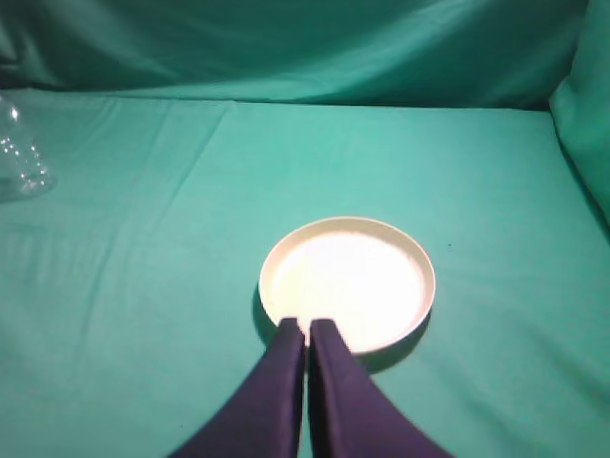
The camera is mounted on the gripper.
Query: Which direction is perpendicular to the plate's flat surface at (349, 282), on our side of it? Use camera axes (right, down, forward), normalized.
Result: (-0.11, -0.71, -0.70)
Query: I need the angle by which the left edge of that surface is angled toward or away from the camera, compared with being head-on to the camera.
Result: Away by 3 degrees
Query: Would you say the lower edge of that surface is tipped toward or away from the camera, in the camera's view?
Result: Toward
